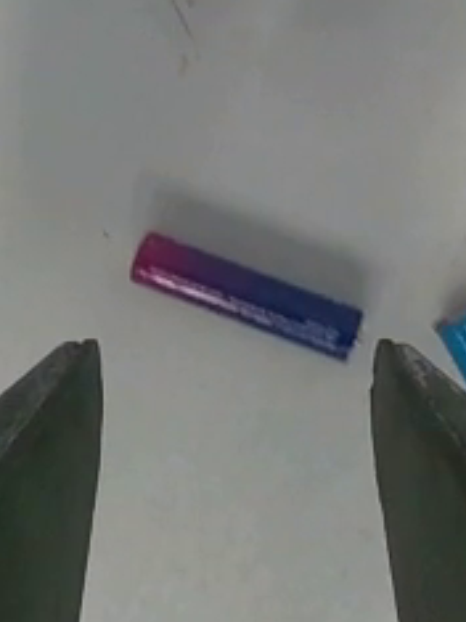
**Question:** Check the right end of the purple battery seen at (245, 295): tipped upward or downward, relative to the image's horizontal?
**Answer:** Downward

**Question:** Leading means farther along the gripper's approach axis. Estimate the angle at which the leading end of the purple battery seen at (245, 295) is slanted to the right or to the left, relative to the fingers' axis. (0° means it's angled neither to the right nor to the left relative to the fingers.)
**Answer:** To the left by 71 deg

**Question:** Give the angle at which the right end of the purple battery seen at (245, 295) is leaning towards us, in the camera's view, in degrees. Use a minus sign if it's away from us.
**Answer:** 3

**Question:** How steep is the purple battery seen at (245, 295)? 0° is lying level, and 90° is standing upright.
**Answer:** 0 deg

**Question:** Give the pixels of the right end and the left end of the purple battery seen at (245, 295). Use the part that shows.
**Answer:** (355, 337) and (136, 254)

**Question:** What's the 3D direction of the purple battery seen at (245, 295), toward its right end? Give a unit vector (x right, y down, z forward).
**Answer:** (0.93, 0.35, -0.05)

